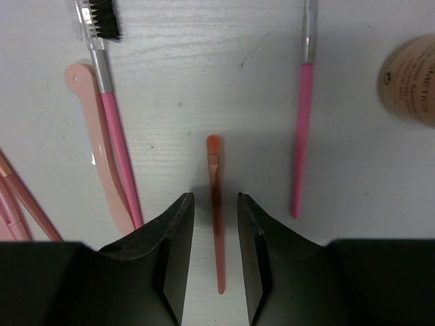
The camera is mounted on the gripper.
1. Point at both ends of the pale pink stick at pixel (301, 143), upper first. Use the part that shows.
(307, 64) and (294, 218)
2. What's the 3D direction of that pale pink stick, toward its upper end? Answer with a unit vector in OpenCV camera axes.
(-0.02, -0.94, -0.34)
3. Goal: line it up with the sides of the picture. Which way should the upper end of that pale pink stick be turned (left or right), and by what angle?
Turn it 5° left.
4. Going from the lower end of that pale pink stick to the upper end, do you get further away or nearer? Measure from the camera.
Nearer.
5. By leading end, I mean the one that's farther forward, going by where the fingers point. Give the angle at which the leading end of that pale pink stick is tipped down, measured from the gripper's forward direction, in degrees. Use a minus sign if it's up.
-61
